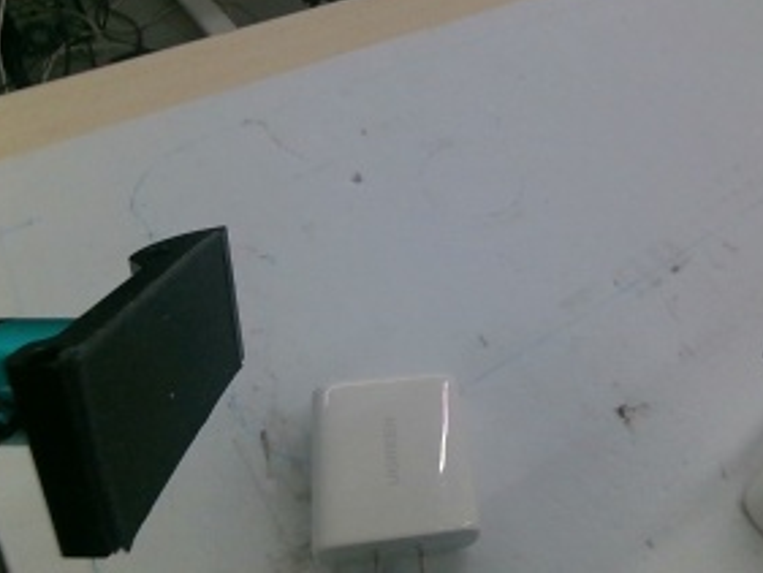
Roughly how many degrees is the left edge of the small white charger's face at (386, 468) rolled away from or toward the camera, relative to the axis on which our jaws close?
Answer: toward the camera by 3 degrees
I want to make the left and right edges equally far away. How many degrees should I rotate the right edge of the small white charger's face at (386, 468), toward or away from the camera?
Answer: turn it away from the camera by 3 degrees
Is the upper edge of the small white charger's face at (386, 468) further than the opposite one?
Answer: yes
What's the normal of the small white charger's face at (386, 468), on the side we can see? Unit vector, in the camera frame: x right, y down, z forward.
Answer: x=-0.05, y=-0.58, z=-0.81
